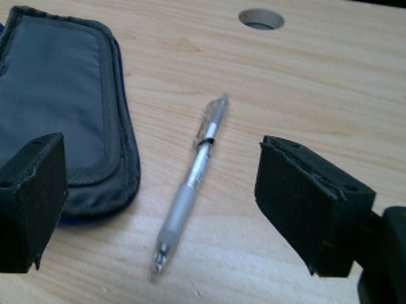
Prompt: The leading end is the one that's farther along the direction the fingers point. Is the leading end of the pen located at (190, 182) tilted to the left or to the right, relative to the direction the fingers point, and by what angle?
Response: Right by 27 degrees

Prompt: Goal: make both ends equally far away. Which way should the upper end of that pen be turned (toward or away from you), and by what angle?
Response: Turn it toward me by 38 degrees

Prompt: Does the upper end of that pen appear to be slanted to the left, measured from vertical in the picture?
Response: No

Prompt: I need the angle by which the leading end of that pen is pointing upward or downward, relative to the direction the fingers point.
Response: Up by 32 degrees

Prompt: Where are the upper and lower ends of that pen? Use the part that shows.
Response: (223, 93) and (155, 274)

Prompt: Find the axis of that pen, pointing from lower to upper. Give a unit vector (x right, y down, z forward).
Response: [0.26, -0.72, 0.64]

